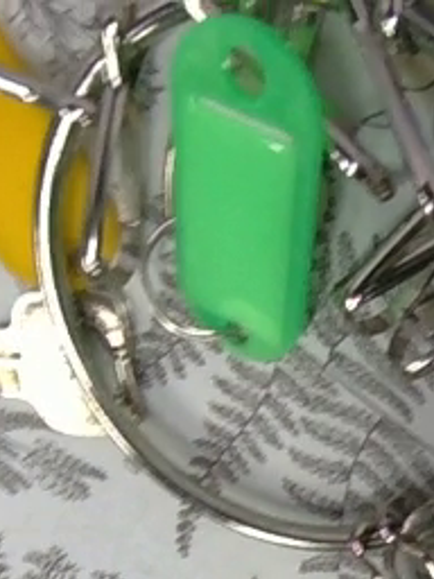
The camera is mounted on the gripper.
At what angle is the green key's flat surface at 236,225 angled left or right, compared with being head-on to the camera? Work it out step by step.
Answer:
Normal (right, down, forward): (-0.56, 0.42, -0.71)
Result: 37 degrees left.
